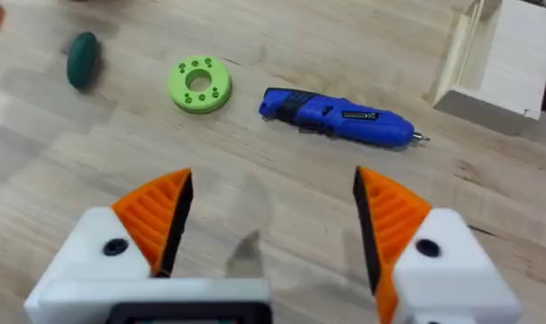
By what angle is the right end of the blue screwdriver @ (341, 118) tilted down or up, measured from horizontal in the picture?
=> Down by 14°
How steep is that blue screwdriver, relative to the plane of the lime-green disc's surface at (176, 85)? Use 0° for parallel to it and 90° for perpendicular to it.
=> 2°
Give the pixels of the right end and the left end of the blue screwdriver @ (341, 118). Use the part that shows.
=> (428, 141) and (262, 98)
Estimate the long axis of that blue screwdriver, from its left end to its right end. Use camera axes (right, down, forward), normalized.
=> [0.96, 0.27, -0.11]
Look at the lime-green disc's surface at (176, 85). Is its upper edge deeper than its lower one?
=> Yes
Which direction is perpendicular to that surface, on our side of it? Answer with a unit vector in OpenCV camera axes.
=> [0.02, -0.31, -0.95]
